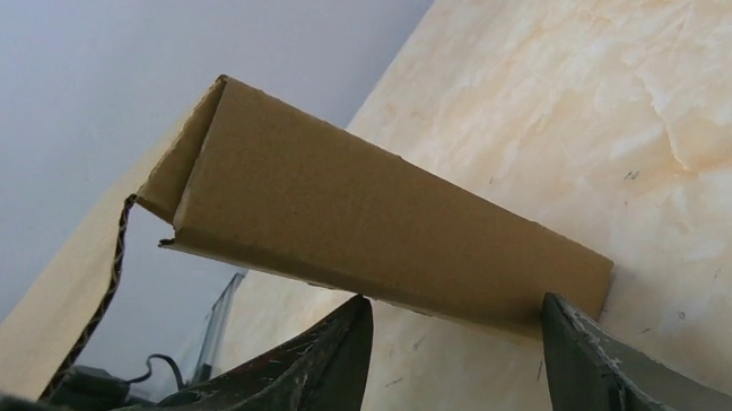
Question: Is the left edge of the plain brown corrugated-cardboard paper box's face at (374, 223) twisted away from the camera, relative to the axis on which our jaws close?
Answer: No.

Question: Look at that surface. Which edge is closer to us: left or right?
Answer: Left.

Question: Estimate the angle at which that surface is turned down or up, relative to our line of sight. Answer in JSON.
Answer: {"direction": "up", "degrees": 2}

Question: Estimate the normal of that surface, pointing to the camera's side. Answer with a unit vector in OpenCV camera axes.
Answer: x=0.42, y=-0.06, z=-0.90

